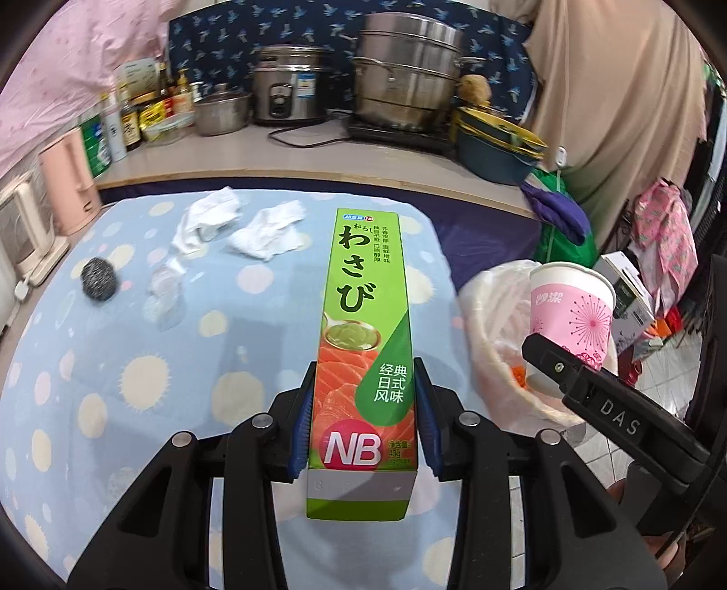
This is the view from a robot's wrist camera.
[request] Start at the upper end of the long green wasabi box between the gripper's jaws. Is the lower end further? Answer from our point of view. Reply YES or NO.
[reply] NO
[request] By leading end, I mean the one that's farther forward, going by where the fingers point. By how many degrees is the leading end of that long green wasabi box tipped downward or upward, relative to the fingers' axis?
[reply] 37 deg upward
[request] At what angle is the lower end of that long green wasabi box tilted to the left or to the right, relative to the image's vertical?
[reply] 0 deg
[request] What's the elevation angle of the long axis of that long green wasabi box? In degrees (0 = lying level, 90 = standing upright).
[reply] 5 deg
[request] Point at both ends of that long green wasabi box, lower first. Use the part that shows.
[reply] (x=365, y=522) and (x=365, y=206)
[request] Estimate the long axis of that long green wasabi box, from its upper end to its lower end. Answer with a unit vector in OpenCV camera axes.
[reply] [0.00, 0.80, -0.61]
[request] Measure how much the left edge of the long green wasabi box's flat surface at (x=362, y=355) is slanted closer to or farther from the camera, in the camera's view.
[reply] 6 deg closer to the camera
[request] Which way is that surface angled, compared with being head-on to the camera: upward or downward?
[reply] upward
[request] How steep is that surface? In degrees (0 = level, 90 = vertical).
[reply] 5 deg
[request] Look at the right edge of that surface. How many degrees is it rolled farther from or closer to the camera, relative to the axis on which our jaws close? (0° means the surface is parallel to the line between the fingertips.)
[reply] 5 deg farther from the camera
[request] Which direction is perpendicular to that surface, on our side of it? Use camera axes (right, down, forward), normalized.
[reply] [0.10, -0.61, -0.78]
